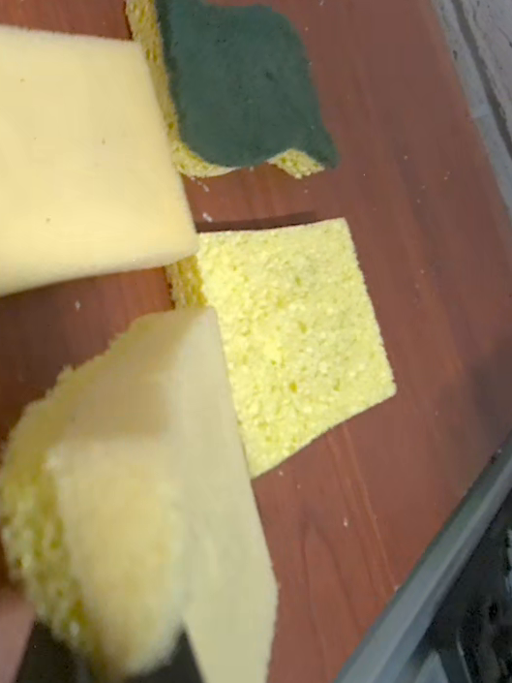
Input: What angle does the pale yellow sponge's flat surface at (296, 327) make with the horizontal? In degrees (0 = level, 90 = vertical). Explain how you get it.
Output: Normal (right, down, forward): [0.81, -0.18, -0.56]
Up: [0.81, -0.17, -0.56]
Result: 0°
